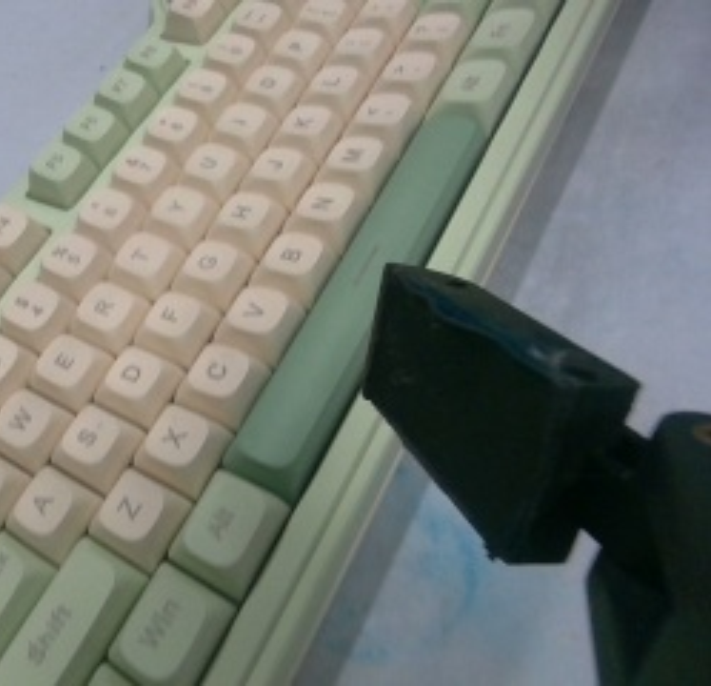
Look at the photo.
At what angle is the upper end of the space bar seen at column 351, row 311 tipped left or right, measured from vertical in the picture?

right by 29 degrees

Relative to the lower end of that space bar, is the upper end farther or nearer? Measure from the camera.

farther

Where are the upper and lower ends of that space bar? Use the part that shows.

column 462, row 113 and column 254, row 484

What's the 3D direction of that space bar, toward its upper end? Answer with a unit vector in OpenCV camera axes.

x=0.40, y=-0.78, z=0.49

